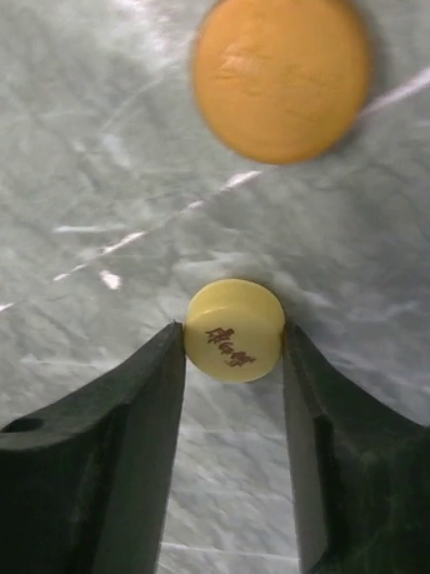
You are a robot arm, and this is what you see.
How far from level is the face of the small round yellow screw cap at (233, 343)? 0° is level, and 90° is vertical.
10 degrees
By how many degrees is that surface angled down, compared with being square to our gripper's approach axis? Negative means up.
-21
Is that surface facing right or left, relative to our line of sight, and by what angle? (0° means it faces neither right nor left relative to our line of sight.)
5 degrees left
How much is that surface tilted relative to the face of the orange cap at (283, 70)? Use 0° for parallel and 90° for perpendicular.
11 degrees
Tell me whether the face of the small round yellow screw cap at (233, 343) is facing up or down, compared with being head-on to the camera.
down
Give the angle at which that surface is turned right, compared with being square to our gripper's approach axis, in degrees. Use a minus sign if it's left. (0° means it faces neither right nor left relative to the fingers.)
-2
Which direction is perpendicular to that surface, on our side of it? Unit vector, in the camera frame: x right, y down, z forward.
x=-0.11, y=0.52, z=-0.85
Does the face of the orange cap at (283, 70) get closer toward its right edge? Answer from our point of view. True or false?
true
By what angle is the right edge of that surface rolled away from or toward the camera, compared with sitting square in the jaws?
13 degrees toward
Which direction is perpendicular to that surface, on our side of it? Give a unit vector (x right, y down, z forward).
x=-0.29, y=0.49, z=-0.82
